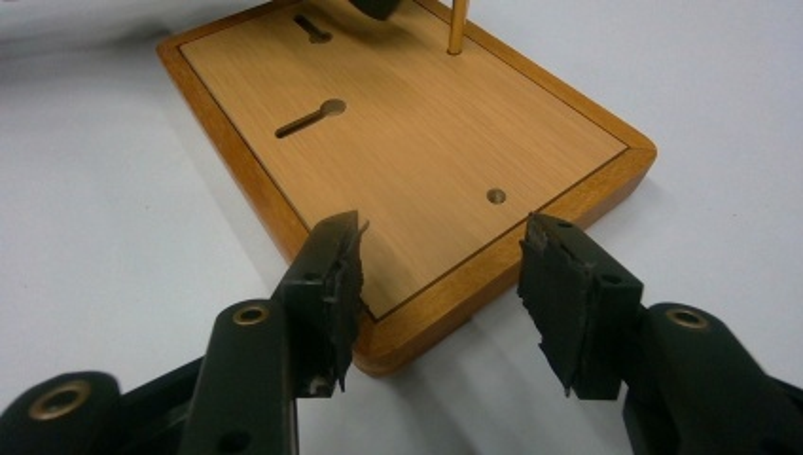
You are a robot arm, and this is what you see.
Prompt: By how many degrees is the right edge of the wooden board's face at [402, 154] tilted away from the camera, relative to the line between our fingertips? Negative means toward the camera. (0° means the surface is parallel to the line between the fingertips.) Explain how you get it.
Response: Normal (right, down, forward): x=-0.04, y=-0.55, z=-0.83
Line between the fingertips: x=1.00, y=0.01, z=0.01
Result: -3

